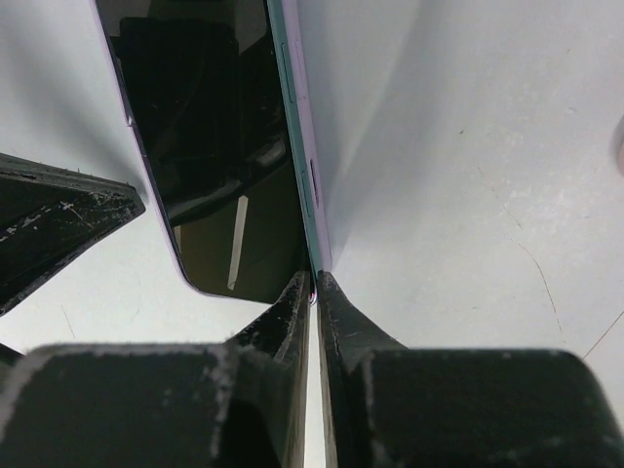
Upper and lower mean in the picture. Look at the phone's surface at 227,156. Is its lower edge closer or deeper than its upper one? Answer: Deeper
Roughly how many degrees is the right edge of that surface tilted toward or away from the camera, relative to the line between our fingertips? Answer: Toward the camera by 16 degrees
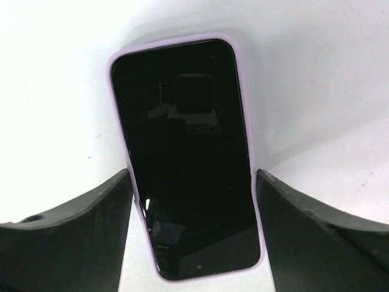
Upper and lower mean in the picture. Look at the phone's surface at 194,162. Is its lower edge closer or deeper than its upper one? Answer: Deeper
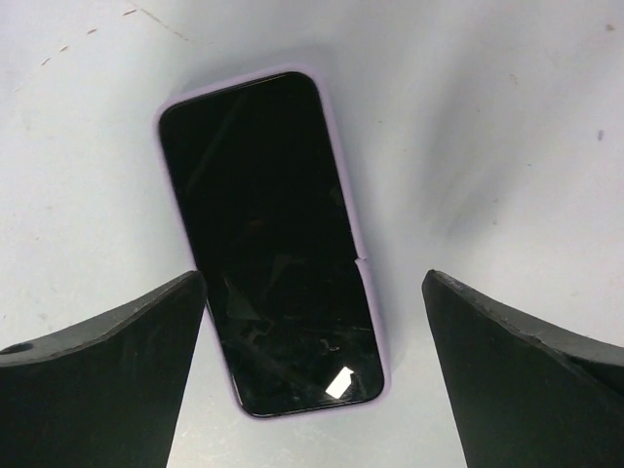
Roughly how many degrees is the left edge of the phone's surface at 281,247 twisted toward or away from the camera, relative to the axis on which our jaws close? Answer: Away from the camera by 6 degrees
